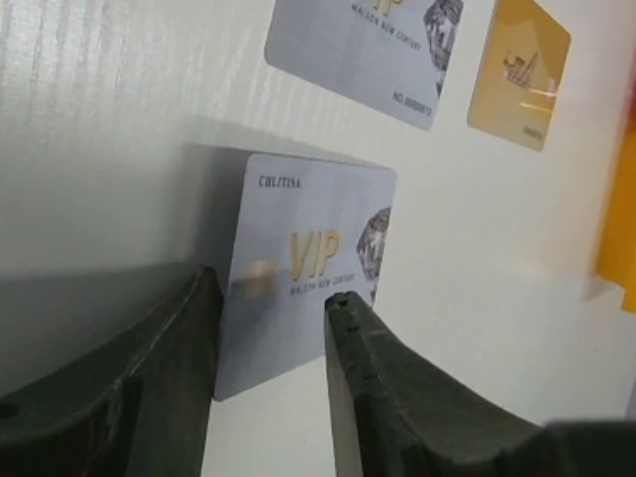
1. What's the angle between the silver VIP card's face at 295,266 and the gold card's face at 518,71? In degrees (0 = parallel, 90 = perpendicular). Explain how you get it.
Normal (right, down, forward): (0.81, 0.27, -0.51)
Other normal: (0.78, 0.26, -0.57)
Result: 3°
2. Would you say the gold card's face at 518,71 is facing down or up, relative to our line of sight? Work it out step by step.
Normal (right, down, forward): (0.78, 0.26, -0.57)
Result: down
